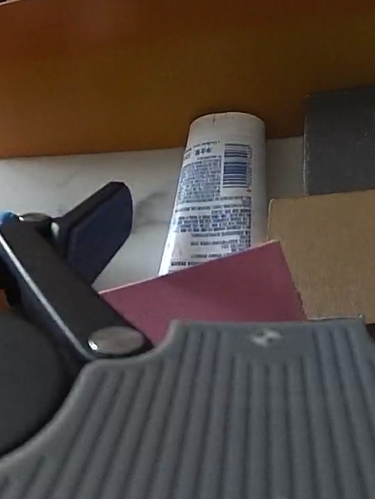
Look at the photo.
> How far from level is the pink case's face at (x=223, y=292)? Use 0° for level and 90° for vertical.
39°
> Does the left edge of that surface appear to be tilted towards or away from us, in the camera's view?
Away
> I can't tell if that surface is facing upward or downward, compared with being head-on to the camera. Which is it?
Down
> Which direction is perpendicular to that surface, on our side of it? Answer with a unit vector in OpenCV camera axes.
(-0.24, 0.15, -0.96)
